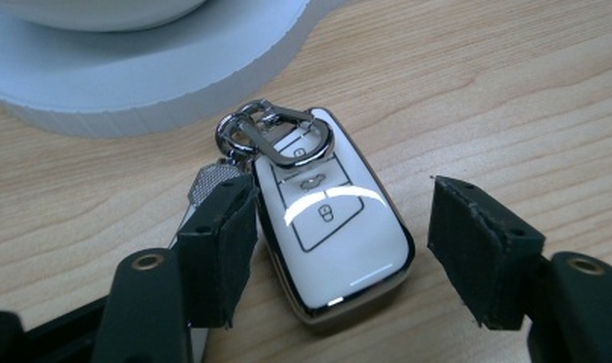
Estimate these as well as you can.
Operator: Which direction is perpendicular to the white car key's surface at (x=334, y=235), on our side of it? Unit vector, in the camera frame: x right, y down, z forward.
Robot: (-0.08, -0.39, -0.92)
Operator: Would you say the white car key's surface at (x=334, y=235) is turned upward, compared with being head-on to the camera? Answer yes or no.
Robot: yes
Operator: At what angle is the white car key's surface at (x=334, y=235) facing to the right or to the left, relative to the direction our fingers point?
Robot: to the left by 5°
